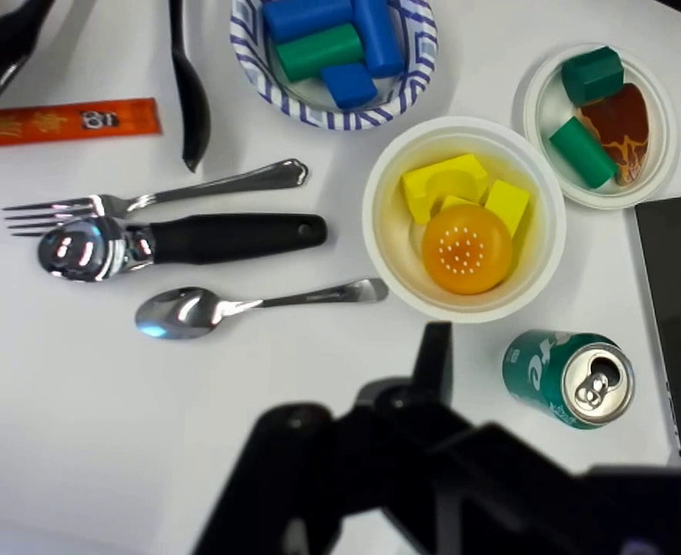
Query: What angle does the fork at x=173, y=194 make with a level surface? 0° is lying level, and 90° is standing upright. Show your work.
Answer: Ends: right x=308, y=172; left x=5, y=222
Axis, left to right (right, down, forward): (0.97, -0.23, 0.03)
Up: (0.00, -0.07, -1.00)
Result: 1 degree
